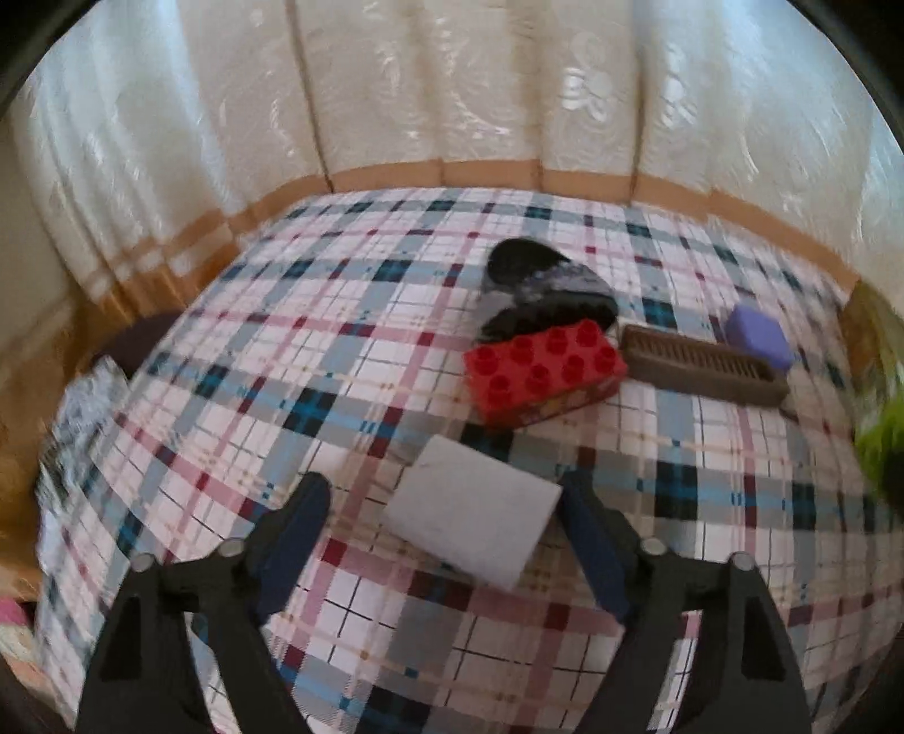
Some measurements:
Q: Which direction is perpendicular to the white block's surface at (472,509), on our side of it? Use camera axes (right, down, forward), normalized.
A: [-0.12, -0.56, -0.82]
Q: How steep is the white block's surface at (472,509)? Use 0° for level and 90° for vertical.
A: 6 degrees.
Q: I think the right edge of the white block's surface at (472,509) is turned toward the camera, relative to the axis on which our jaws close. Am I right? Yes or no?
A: Yes.
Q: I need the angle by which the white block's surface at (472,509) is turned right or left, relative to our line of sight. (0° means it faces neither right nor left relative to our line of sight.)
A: Left by 3 degrees.
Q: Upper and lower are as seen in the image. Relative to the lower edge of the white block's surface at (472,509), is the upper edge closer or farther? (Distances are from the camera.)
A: Farther.
